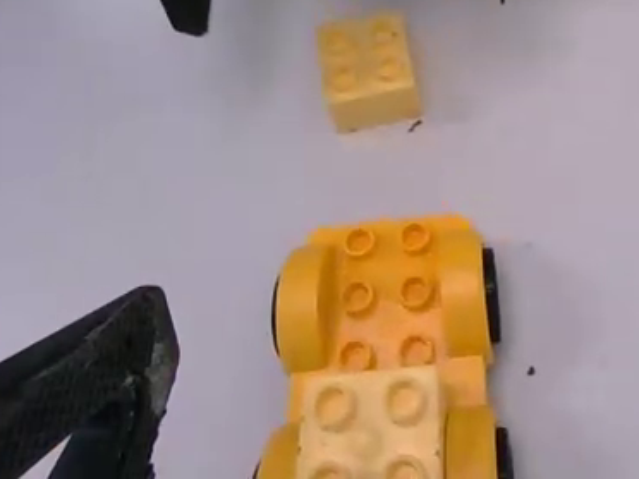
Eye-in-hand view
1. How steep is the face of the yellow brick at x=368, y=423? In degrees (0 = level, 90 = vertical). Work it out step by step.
Normal (right, down, forward): (-0.29, -0.43, -0.85)
Up: (-0.27, -0.41, -0.87)
Result: 2°
